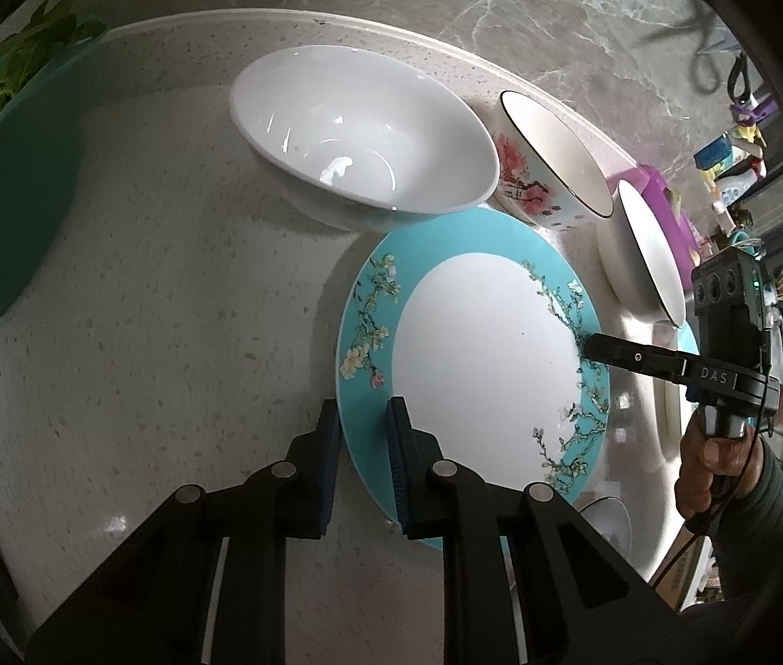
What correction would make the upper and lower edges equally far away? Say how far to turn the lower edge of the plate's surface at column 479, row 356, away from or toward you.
turn it away from me by 16°
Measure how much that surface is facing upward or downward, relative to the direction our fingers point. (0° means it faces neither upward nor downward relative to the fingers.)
up by 33°
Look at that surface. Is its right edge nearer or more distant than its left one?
more distant
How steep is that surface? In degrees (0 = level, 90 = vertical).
1°
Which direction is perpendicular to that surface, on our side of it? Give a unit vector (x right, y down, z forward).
x=0.38, y=-0.28, z=-0.88
